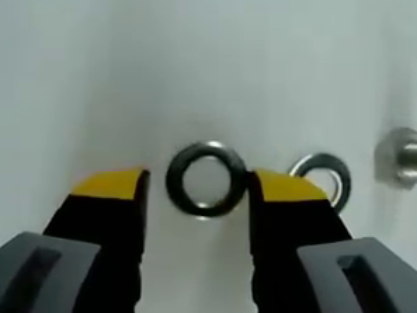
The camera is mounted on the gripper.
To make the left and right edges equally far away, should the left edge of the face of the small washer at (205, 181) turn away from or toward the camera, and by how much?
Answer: turn it away from the camera by 2°
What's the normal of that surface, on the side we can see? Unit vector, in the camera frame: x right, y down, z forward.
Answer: x=0.04, y=0.07, z=-1.00
